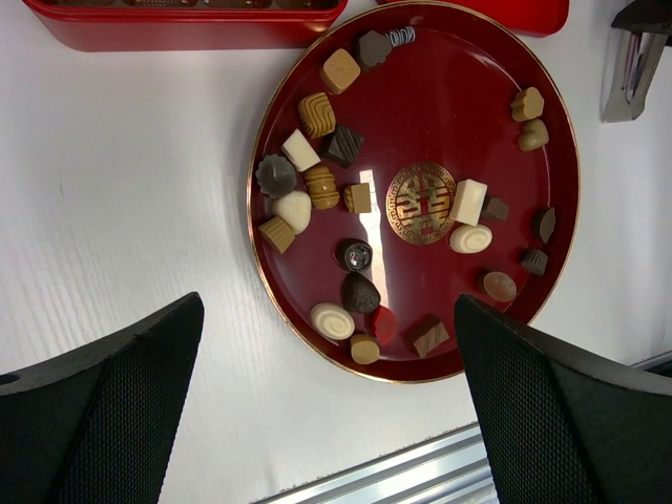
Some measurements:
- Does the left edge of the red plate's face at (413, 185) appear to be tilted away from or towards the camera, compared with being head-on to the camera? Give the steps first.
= Normal (right, down, forward): [0.32, 0.13, -0.94]
Result: towards
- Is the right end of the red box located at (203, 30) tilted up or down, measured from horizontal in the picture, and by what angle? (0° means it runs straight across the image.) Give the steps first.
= Ends: right (346, 29); left (35, 32)
Result: up by 1°
